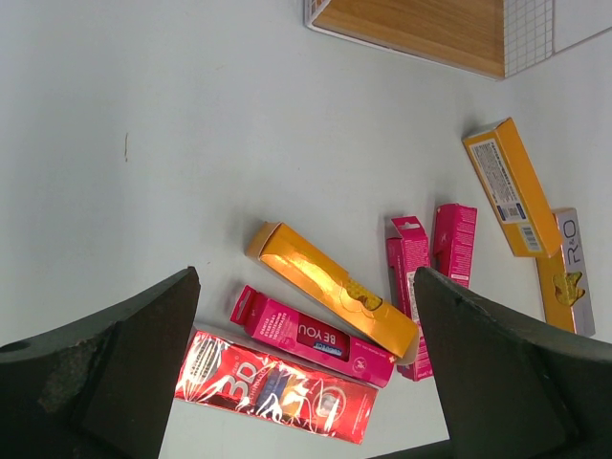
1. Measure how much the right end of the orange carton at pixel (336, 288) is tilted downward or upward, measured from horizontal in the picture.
37° down
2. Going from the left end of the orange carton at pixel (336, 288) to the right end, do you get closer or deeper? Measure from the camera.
deeper
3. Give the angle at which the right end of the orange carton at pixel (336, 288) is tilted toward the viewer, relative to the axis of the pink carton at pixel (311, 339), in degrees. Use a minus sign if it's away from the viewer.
-1
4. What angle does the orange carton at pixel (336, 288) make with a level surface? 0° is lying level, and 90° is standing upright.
1°
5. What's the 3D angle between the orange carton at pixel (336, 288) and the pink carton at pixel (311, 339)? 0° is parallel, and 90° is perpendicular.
9°
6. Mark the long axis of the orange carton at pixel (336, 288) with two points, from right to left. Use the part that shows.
(419, 351) and (259, 230)
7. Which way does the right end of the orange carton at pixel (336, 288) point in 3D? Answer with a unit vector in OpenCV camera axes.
(0.74, 0.59, 0.33)
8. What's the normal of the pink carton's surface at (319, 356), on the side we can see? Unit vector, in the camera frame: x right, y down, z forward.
(0.41, -0.06, -0.91)
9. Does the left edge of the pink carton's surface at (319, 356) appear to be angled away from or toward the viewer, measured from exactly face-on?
toward
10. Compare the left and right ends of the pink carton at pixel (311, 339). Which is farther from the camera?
right
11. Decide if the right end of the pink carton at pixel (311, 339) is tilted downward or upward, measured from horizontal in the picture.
down
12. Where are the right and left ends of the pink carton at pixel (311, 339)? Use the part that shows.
(391, 373) and (235, 306)
